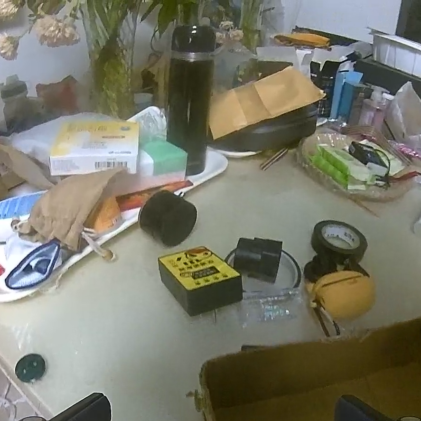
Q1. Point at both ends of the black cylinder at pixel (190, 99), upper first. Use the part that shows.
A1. (190, 25) and (192, 175)

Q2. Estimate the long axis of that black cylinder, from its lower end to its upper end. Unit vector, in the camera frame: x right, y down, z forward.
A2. (0.00, -0.85, -0.53)

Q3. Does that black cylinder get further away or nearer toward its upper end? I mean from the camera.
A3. nearer

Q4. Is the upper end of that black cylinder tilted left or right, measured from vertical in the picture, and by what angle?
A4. left by 1°

